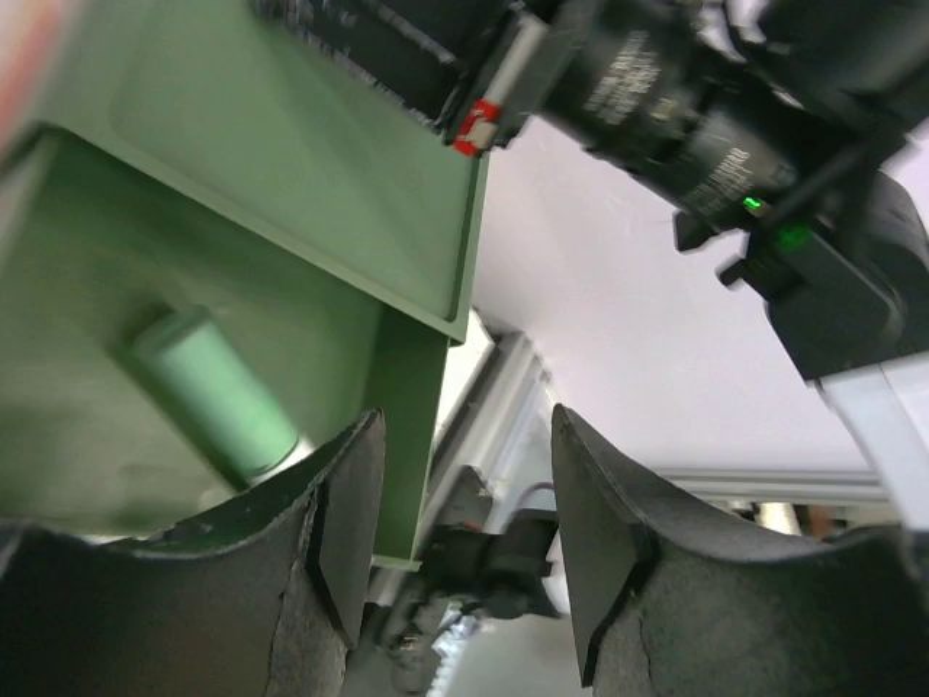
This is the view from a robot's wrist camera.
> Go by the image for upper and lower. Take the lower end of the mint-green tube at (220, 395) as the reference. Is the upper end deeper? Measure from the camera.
No.
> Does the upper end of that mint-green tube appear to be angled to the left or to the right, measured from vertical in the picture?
Left.
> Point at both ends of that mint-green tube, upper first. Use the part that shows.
(161, 320) and (277, 466)
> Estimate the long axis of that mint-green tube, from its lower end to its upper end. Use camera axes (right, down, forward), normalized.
[-0.40, -0.79, -0.46]
